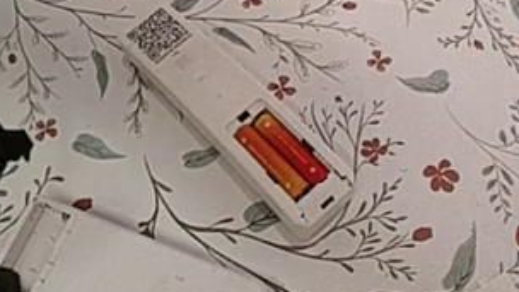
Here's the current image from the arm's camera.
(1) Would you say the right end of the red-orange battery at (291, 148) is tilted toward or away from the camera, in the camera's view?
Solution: Toward
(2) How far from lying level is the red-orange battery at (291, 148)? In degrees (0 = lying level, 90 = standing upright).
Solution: 1°
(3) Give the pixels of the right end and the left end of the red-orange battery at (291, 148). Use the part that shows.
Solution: (323, 180) and (258, 116)
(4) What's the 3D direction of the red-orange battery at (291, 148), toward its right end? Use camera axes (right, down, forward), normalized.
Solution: [0.66, 0.65, -0.37]
